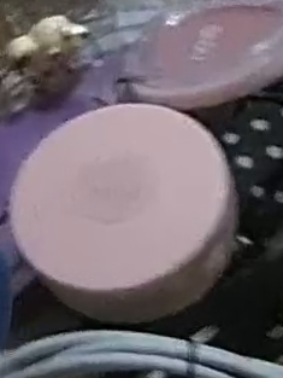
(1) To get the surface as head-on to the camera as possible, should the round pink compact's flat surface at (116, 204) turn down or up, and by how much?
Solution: Turn it down by 33 degrees.
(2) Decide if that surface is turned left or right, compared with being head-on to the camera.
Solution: Left.
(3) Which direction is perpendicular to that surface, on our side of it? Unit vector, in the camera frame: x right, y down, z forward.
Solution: x=-0.24, y=-0.54, z=-0.81
